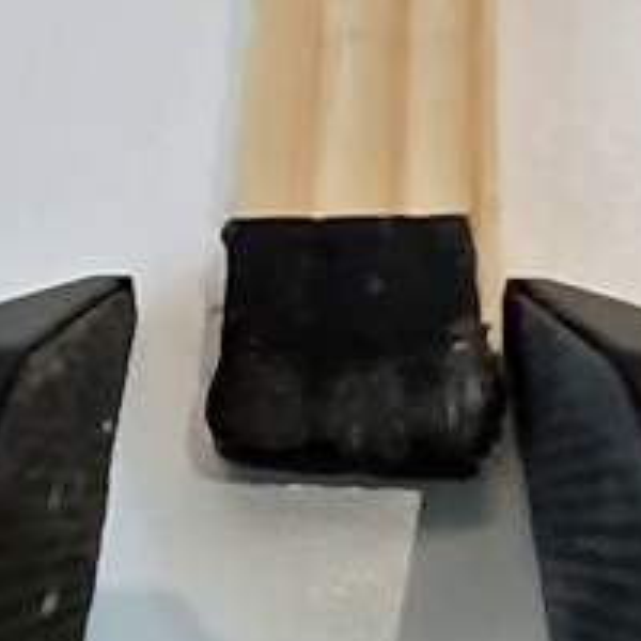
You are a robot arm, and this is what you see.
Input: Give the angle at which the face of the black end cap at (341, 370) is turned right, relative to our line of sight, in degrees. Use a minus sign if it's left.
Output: -7
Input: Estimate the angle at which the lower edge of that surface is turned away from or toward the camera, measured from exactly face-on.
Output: Toward the camera by 5 degrees
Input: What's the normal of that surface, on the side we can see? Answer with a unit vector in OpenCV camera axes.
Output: [-0.14, -0.14, -0.98]
